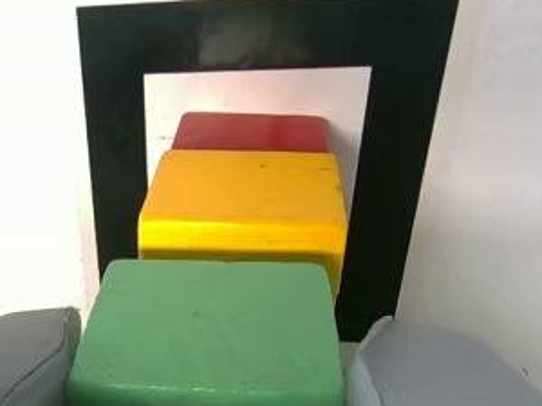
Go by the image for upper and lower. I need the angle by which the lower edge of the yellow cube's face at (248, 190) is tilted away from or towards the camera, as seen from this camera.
Towards the camera by 68°
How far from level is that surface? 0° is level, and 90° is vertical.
90°
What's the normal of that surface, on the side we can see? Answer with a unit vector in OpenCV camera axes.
[0.06, -0.92, -0.39]
